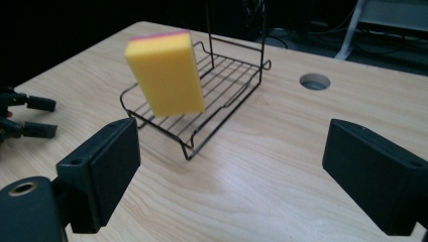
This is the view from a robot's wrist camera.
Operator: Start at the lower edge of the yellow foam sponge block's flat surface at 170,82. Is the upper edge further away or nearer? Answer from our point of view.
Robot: nearer
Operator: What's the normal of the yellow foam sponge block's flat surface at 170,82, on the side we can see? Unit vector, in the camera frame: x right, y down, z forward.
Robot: x=0.06, y=0.80, z=-0.60
